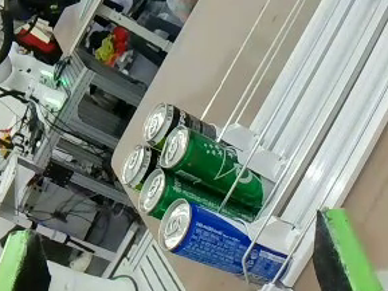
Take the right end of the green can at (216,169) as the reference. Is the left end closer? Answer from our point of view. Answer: Yes
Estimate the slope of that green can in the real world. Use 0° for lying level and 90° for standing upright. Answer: 86°
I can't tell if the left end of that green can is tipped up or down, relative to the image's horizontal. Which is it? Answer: Up
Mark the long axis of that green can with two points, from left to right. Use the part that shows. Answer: (166,139) and (266,198)
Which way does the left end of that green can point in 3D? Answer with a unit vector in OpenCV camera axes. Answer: (-0.75, -0.46, -0.47)
